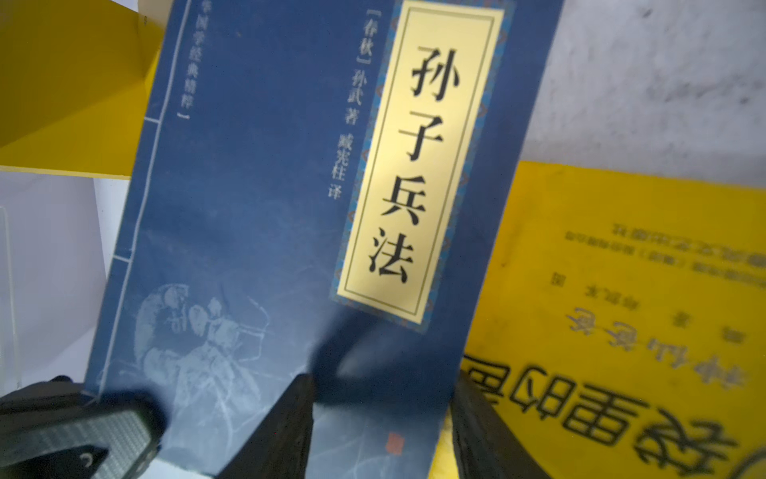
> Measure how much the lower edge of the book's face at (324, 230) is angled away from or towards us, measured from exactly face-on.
away by 2°
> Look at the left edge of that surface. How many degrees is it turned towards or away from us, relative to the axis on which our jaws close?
away by 11°
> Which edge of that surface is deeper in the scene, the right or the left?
left
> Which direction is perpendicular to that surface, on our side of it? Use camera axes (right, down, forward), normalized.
[-0.16, 0.06, -0.98]
